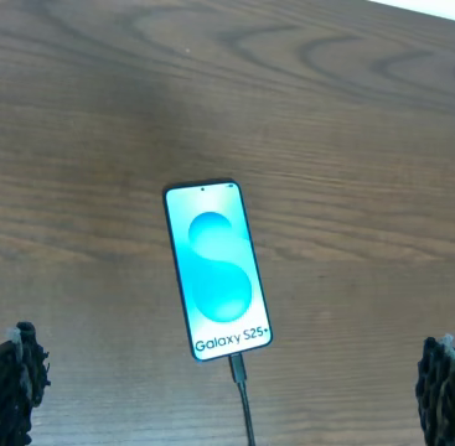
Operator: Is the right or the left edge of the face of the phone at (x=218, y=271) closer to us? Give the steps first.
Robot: Normal (right, down, forward): x=0.26, y=-0.24, z=-0.93
Result: Left
